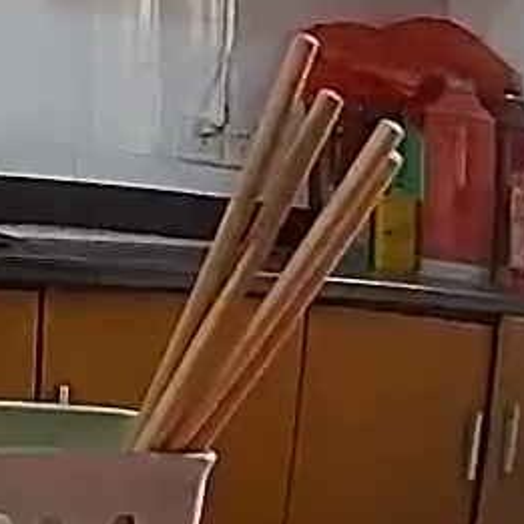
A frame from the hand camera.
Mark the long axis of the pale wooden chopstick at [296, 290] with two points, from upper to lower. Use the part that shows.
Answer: [399, 127] and [186, 451]
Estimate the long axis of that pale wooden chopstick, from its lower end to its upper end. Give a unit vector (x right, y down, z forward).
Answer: [0.57, -0.82, -0.06]
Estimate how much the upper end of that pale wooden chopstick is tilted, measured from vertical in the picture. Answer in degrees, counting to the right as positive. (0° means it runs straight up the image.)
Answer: 33
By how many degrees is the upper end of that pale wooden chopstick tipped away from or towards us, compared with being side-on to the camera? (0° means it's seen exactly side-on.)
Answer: towards us by 4 degrees
